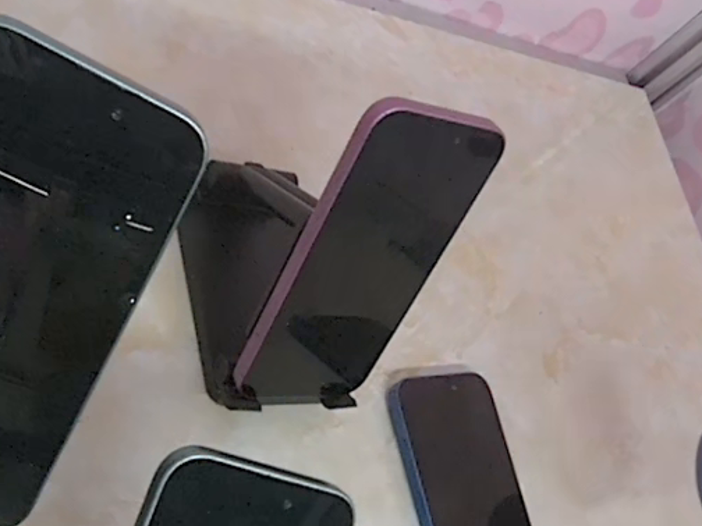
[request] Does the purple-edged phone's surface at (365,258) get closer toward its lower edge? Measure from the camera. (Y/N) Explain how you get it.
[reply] Normal (right, down, forward): [0.41, 0.67, -0.62]
Result: N
